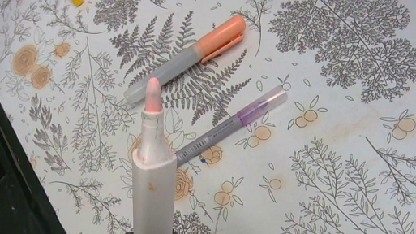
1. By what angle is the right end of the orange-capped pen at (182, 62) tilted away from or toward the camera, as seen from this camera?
toward by 1°
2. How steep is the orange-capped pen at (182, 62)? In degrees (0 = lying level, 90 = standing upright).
1°
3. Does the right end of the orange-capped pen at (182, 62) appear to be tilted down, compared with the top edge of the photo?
no
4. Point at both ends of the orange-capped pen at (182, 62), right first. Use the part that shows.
(246, 24) and (124, 96)
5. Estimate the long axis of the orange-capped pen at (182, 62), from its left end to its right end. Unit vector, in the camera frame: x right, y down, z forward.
x=0.89, y=-0.45, z=-0.03
